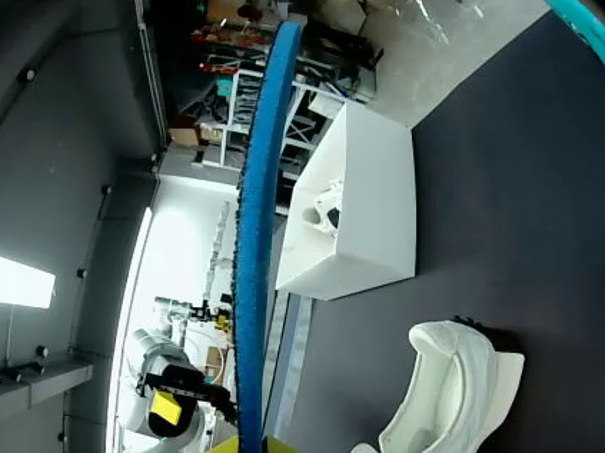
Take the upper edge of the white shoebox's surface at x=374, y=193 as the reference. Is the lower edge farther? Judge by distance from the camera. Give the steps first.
Normal (right, down, forward): x=0.35, y=-0.33, z=-0.88
Result: no
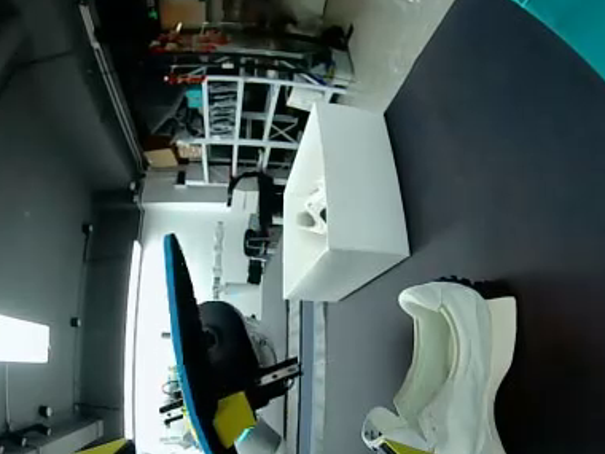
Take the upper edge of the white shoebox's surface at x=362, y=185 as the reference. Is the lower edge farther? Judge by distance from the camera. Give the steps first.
Normal (right, down, forward): x=0.28, y=-0.41, z=-0.87
Result: no
